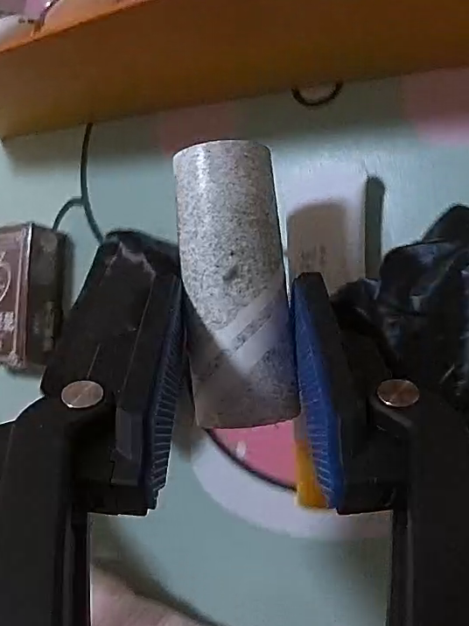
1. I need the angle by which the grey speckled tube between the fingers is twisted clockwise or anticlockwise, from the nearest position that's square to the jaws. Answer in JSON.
{"direction": "anticlockwise", "degrees": 8}
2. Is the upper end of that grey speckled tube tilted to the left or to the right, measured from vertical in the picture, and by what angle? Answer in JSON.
{"direction": "left", "degrees": 7}
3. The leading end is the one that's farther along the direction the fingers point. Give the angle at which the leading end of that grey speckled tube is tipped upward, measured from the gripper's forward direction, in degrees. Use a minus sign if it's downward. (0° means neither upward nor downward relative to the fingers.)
56
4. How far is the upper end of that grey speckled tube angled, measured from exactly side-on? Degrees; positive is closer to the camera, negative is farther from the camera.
-5
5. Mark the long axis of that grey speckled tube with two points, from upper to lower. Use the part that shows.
x=217, y=140 and x=250, y=429
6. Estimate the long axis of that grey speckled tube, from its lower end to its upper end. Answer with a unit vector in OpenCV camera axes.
(-0.11, -0.99, 0.03)
